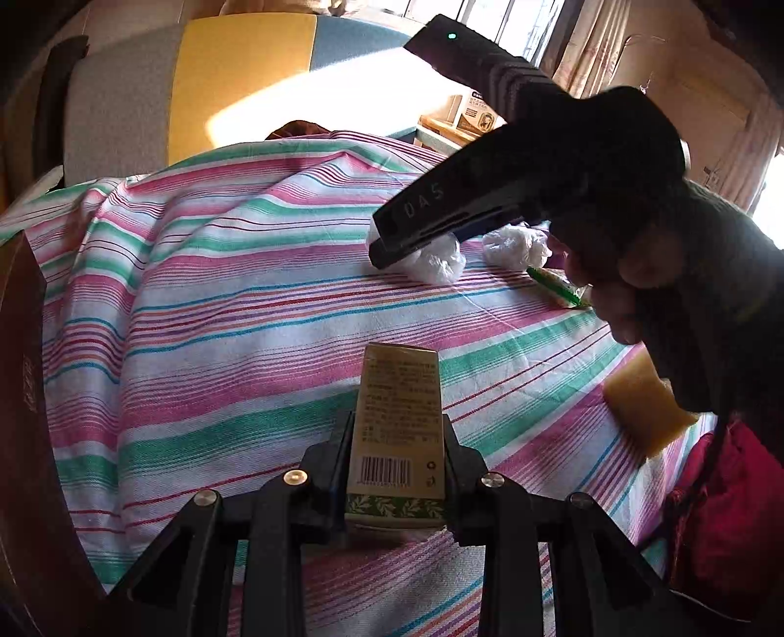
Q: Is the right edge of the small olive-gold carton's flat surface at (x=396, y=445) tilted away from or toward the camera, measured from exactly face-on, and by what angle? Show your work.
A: Normal (right, down, forward): (0.04, -0.73, -0.68)
Result: 4° away
